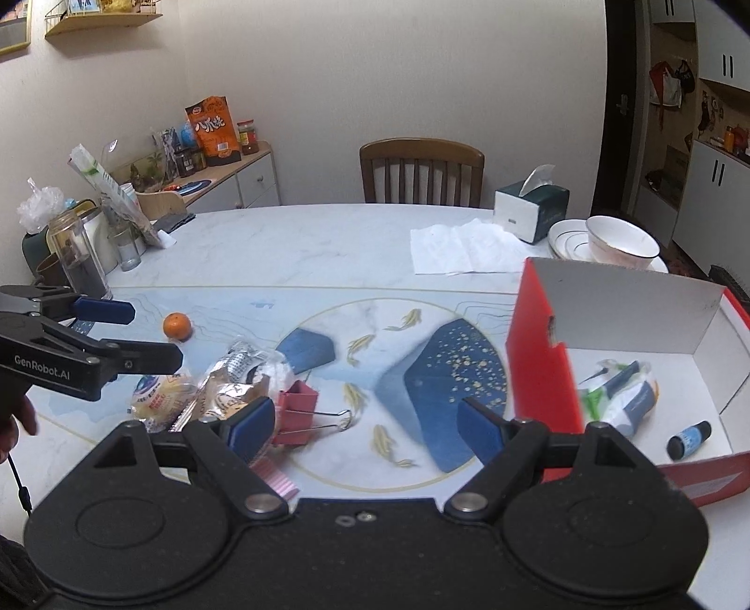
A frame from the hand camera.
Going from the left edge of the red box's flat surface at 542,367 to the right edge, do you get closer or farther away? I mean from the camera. closer
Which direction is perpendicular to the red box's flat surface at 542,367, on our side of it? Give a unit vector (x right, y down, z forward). x=-0.99, y=-0.05, z=0.16
